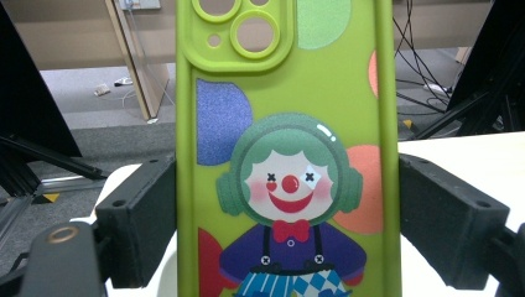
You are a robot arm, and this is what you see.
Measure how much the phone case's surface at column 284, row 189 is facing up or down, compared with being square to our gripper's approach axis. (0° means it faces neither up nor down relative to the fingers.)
19 degrees up
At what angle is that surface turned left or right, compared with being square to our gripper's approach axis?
1 degree right
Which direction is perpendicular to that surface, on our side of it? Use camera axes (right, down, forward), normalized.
[0.02, -0.02, -1.00]
